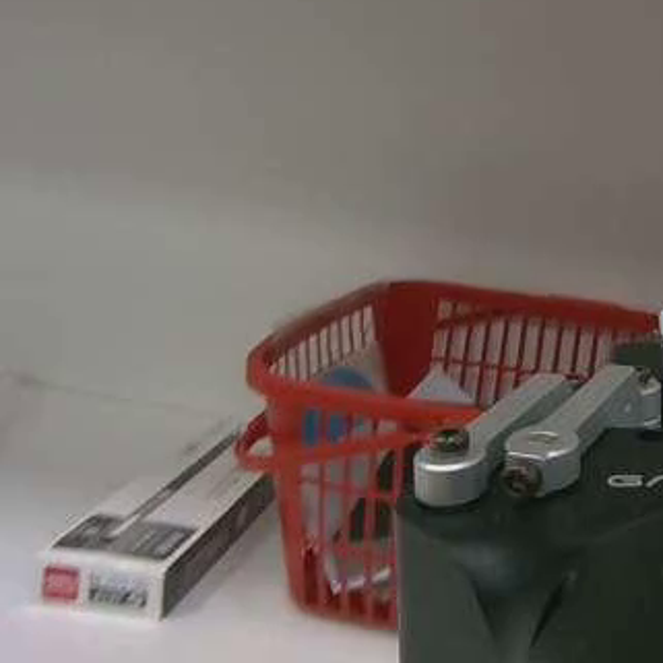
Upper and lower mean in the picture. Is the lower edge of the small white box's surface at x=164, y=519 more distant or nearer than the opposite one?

nearer

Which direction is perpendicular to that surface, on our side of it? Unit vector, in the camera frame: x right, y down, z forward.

[0.06, -0.94, -0.33]

